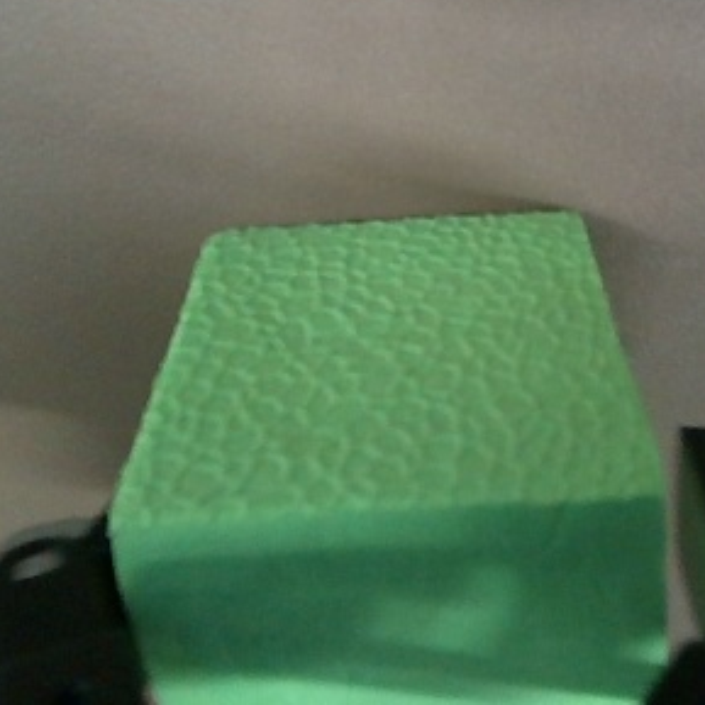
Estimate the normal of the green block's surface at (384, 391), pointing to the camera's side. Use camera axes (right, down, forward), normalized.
[-0.12, -0.79, -0.61]
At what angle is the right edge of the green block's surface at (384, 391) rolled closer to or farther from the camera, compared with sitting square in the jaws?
closer to the camera by 1°
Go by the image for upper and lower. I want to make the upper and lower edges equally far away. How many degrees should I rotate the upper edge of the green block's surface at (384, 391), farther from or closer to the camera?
turn it closer to the camera by 50°
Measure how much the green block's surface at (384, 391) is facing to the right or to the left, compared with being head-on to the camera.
to the left by 9°
